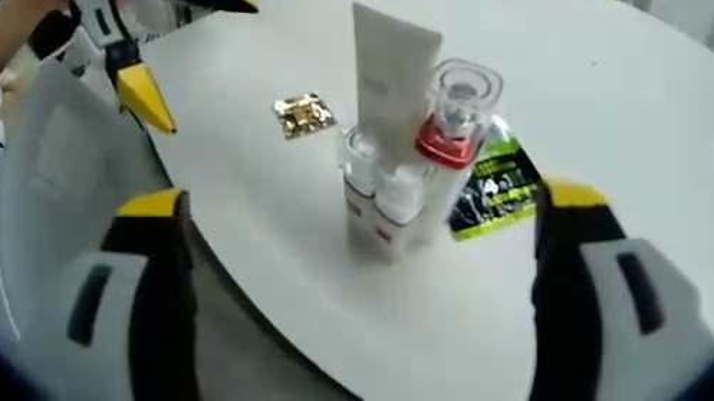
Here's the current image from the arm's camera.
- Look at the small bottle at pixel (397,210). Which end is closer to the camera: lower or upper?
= Upper.
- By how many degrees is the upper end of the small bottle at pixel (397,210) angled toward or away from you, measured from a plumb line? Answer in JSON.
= {"direction": "away", "degrees": 7}
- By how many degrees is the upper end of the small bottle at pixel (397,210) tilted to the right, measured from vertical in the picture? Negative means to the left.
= 10
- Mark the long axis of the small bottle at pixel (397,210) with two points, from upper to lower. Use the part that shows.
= (404,161) and (388,258)
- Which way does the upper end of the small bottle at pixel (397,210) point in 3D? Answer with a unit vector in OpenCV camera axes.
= [0.00, -0.59, -0.81]
